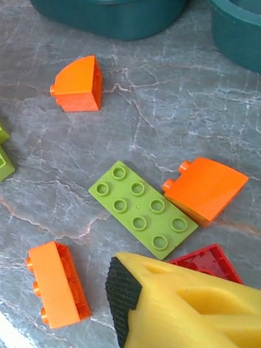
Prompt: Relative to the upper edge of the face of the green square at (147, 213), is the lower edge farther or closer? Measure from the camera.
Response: closer

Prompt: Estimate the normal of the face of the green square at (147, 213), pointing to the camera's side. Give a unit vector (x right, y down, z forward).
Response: (-0.11, -0.29, -0.95)

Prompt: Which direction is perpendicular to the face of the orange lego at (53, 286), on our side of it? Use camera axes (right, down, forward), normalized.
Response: (-0.09, -0.27, -0.96)

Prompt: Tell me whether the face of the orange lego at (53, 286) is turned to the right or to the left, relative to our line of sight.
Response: left

